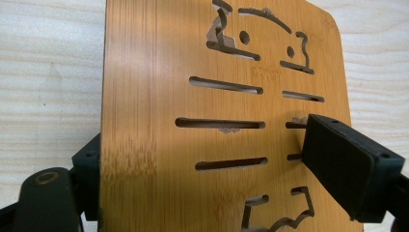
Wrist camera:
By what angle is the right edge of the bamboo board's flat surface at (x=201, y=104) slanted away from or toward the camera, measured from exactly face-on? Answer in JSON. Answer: {"direction": "away", "degrees": 25}
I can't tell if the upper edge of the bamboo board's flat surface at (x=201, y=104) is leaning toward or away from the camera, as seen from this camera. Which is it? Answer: Away.
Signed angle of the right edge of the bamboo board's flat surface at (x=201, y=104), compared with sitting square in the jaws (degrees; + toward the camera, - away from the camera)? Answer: -25
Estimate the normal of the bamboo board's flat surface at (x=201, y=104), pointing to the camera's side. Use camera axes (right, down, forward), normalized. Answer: x=0.42, y=-0.13, z=-0.90
